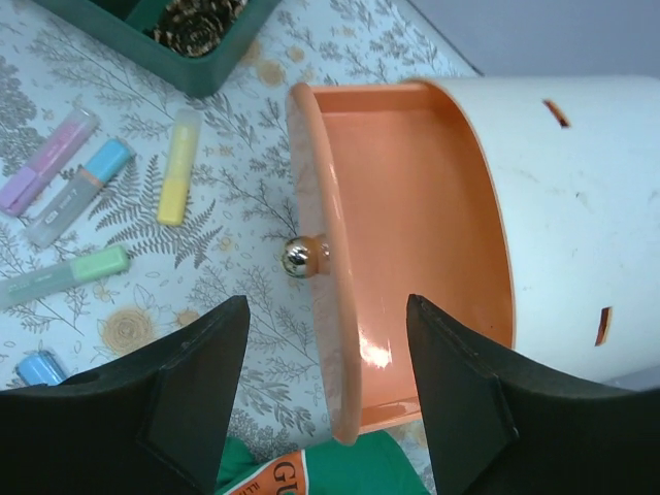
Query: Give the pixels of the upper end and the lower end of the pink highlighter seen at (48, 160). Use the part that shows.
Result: (90, 112) and (3, 211)
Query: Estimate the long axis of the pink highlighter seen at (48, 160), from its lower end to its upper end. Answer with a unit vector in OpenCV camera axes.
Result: x=0.48, y=-0.83, z=0.29
